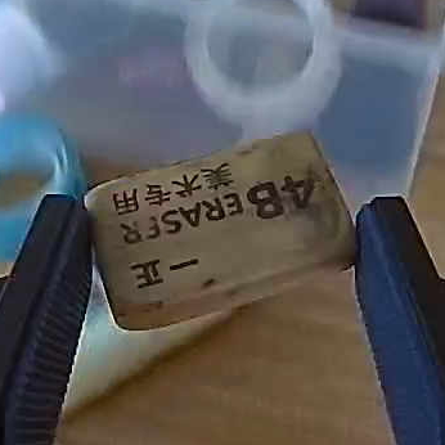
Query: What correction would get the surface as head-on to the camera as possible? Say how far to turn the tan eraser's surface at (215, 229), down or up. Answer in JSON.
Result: {"turn": "down", "degrees": 22}
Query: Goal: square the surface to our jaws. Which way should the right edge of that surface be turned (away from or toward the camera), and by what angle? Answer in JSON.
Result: {"turn": "away", "degrees": 1}
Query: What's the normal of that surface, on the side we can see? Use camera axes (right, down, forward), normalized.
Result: [0.00, -0.39, -0.92]
